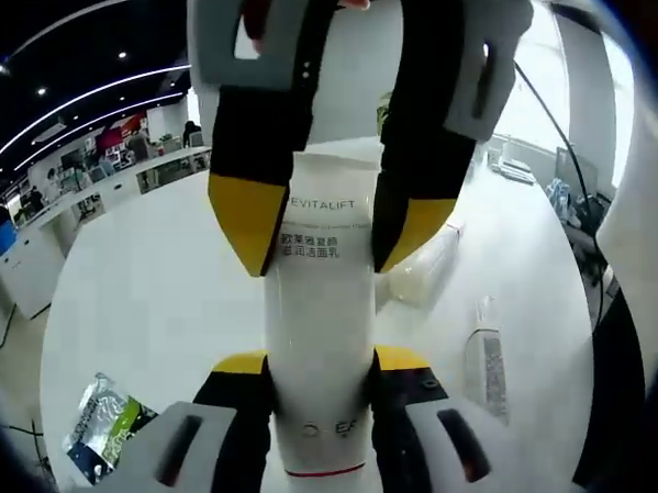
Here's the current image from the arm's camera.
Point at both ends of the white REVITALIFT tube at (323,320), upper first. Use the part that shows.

(326,155) and (317,480)

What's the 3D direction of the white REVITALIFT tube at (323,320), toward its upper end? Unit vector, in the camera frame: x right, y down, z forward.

[0.01, -0.97, 0.24]

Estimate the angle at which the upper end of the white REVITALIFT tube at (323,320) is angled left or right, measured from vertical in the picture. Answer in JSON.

{"direction": "right", "degrees": 2}

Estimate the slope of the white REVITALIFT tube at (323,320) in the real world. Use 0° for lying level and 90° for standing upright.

43°

